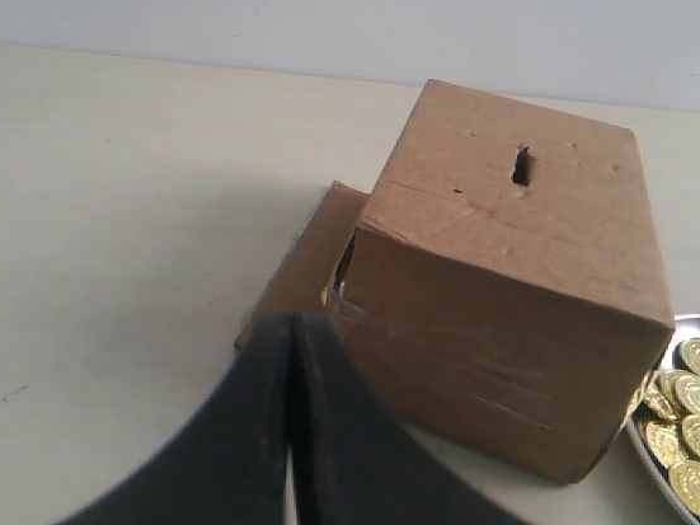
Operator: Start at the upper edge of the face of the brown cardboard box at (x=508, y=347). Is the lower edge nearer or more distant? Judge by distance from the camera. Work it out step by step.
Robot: Normal (right, down, forward): (-0.25, 0.55, -0.79)
Result: More distant.
